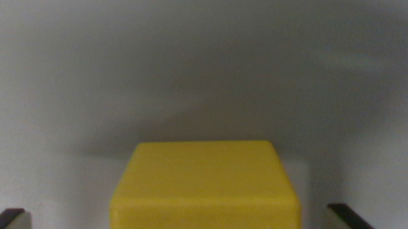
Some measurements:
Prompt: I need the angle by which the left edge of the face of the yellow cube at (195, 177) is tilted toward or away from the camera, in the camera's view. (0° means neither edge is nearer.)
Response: 3 deg away

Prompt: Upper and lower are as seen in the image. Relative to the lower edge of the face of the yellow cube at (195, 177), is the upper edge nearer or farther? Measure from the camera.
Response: Farther

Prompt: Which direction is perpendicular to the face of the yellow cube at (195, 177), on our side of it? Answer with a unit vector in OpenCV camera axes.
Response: [-0.02, -0.96, -0.29]

